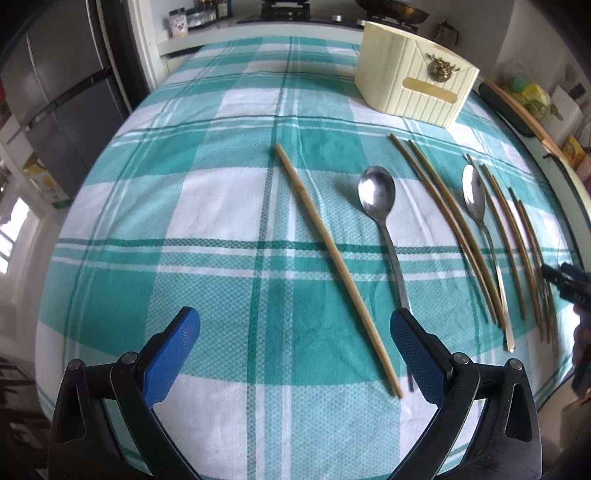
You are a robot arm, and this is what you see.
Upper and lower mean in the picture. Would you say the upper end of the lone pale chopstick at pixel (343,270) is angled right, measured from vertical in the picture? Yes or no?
No.
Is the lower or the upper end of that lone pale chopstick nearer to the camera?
Lower.
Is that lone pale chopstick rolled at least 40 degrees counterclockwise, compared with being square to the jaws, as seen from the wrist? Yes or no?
No.
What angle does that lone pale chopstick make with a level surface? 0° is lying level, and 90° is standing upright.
1 degree.
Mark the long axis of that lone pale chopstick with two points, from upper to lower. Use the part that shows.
(275,144) and (401,399)
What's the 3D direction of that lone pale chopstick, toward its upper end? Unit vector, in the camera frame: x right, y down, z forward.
[-0.37, -0.82, 0.44]
